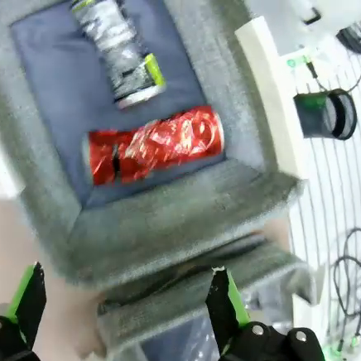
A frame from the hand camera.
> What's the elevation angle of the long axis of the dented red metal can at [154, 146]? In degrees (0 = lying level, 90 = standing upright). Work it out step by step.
Ends: right [222, 126]; left [88, 168]
Axis, left to right (right, down, forward): [0.94, -0.30, 0.15]
Up: [0.25, 0.15, -0.96]
Result: 3°
